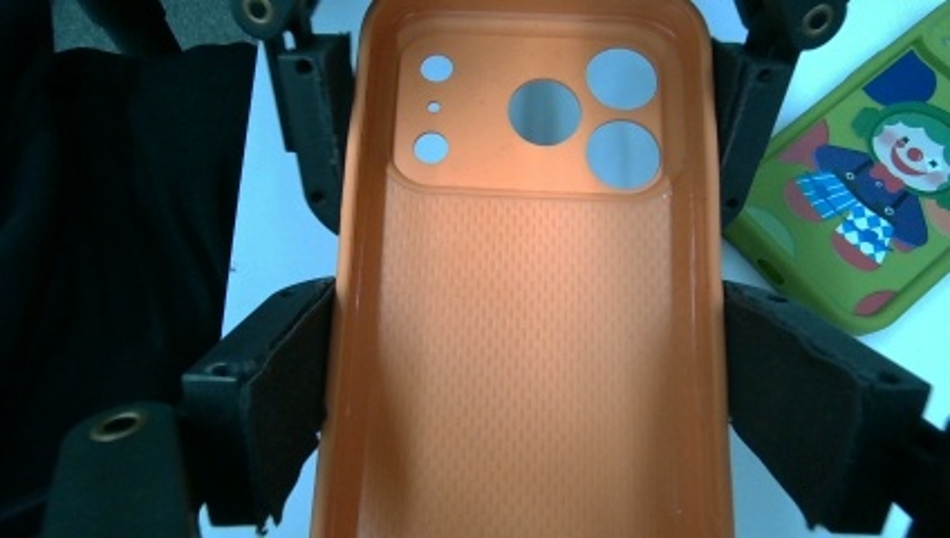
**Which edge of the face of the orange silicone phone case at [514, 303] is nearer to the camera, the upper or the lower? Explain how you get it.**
Normal (right, down, forward): (0.00, -0.22, -0.98)
Result: the lower edge

